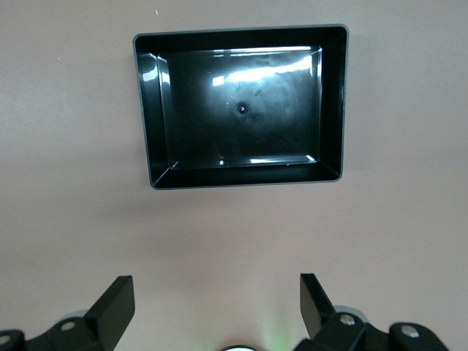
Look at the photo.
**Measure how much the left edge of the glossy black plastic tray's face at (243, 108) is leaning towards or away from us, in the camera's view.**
2 degrees towards

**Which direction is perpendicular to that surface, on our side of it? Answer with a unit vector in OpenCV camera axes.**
[0.00, 0.26, -0.96]

